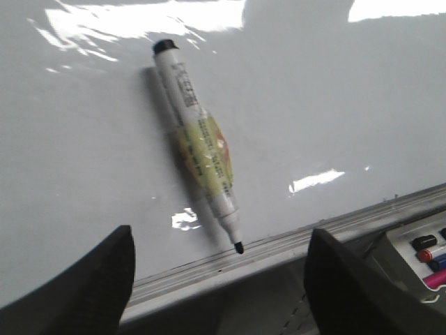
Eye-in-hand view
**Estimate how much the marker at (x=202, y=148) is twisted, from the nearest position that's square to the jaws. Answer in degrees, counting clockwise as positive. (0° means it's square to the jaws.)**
-24

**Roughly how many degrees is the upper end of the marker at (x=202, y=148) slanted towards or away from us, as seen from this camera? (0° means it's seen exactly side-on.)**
towards by 3 deg

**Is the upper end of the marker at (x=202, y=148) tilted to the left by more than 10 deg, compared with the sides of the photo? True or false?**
true

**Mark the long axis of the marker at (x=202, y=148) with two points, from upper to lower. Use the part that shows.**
(x=161, y=40) and (x=243, y=252)

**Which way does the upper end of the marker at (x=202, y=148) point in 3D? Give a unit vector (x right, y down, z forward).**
[-0.35, -0.93, -0.12]

